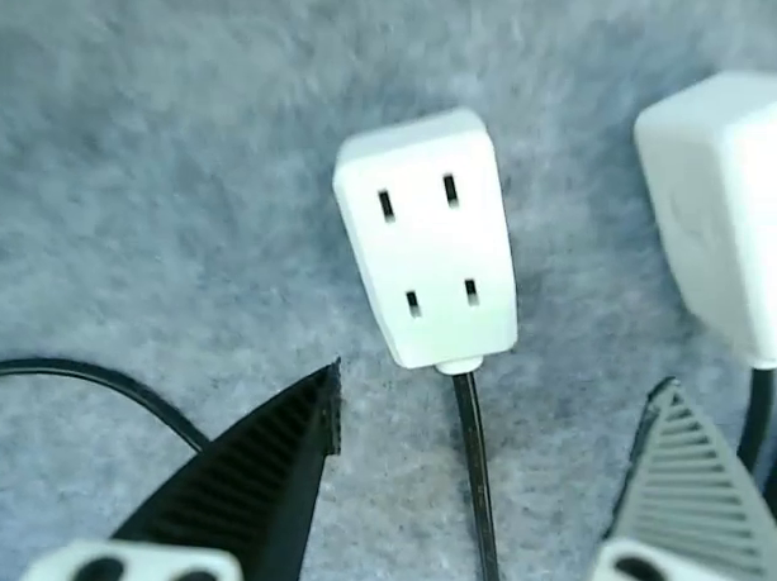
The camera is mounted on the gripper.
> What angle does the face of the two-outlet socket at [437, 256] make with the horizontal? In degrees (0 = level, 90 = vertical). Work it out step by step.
Normal (right, down, forward): [-0.01, 0.51, -0.86]
Up: [-0.05, 0.50, -0.86]
Result: 3 deg
